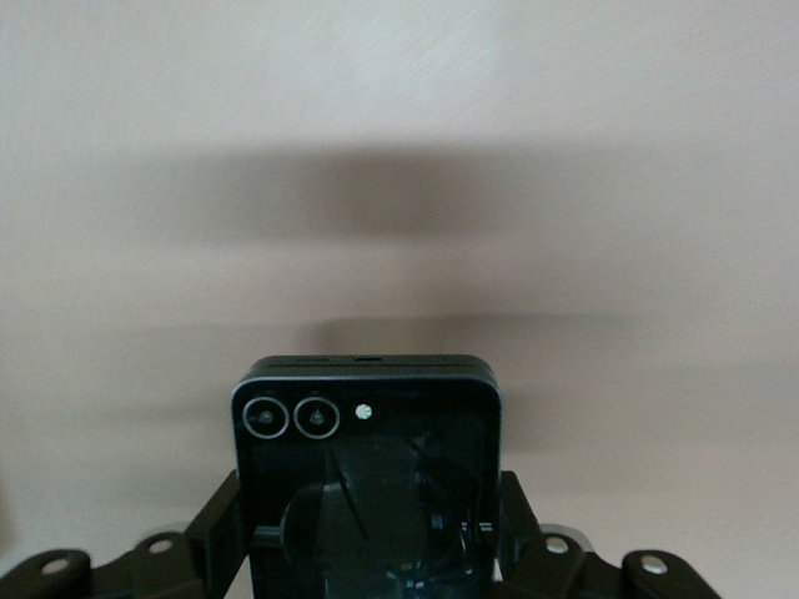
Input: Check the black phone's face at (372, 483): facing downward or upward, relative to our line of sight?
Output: down
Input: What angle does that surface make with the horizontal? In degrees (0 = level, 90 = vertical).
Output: 11 degrees
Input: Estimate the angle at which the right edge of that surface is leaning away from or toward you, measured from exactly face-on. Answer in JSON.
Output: {"direction": "toward", "degrees": 5}
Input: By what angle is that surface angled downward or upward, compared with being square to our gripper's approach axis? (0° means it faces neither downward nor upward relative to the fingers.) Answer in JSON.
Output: {"direction": "down", "degrees": 5}
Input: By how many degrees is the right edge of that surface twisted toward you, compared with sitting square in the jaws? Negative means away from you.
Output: 1
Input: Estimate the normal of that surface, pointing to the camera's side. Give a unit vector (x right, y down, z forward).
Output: [-0.02, 0.17, -0.98]
